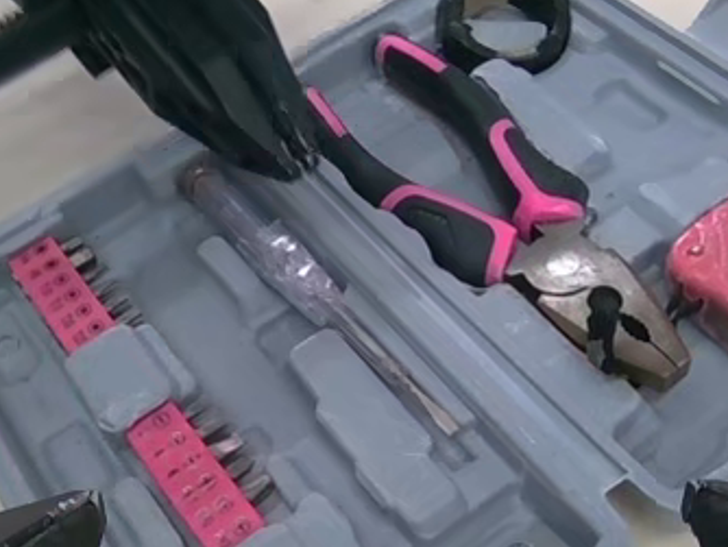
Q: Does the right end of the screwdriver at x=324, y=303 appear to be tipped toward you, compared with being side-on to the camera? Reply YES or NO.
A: YES
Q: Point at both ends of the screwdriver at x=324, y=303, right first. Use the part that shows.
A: x=456, y=434 and x=187, y=168
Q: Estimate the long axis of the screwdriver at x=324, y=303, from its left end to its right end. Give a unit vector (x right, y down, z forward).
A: [0.64, 0.59, -0.50]
